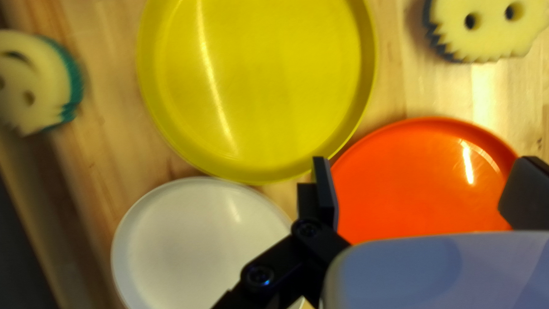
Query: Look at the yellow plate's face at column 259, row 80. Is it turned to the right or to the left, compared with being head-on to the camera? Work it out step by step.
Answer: Normal (right, down, forward): x=-0.11, y=0.23, z=-0.97
Result: To the left.
